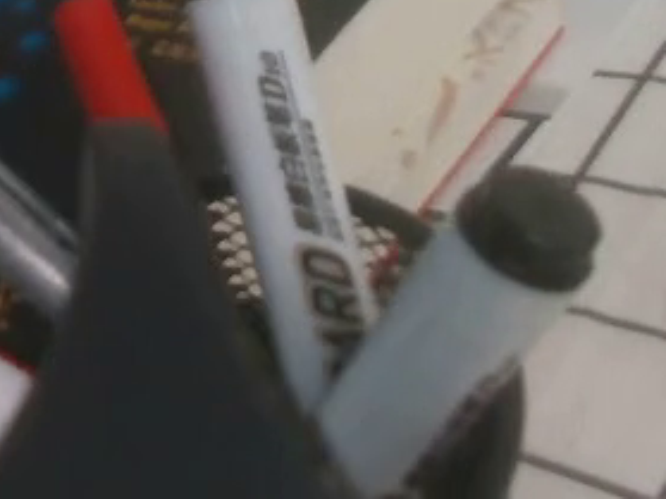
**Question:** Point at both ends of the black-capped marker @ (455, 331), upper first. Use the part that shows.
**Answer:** (567, 184) and (344, 477)

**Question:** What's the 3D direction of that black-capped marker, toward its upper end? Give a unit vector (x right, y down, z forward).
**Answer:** (0.42, -0.65, -0.64)

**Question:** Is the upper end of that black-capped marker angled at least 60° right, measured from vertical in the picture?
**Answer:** no

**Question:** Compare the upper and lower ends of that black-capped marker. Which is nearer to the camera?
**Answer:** upper

